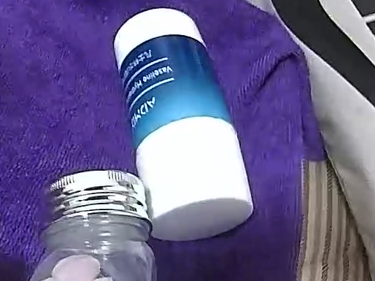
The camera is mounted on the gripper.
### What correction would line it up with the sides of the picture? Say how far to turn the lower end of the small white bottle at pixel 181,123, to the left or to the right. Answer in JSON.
{"turn": "left", "degrees": 16}

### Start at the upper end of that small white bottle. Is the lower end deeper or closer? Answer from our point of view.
Closer.

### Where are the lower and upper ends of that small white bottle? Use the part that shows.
207,237 and 142,12

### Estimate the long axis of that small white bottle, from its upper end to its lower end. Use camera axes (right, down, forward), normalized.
x=0.25, y=0.85, z=-0.46

